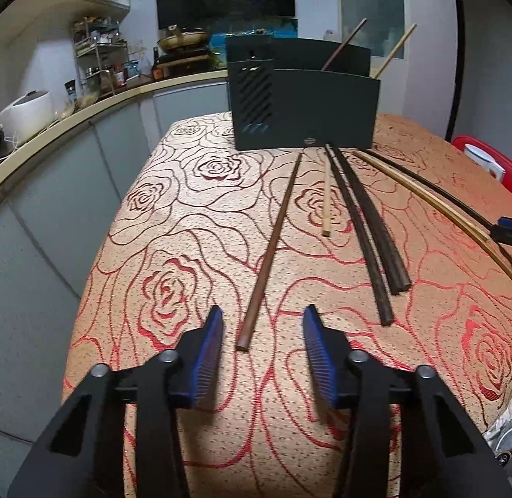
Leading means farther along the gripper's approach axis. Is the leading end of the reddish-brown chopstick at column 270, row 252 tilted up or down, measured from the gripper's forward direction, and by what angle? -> 31° up
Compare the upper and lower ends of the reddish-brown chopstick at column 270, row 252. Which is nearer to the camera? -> lower
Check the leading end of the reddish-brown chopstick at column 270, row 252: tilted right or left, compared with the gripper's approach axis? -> right
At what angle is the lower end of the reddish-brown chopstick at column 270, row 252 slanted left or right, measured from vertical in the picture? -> 17° left
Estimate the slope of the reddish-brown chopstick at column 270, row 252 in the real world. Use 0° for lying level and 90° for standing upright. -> 1°
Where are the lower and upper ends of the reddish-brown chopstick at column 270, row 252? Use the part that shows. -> column 240, row 351 and column 299, row 153
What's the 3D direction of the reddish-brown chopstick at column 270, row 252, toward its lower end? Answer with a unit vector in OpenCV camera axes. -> x=-0.25, y=0.69, z=-0.68
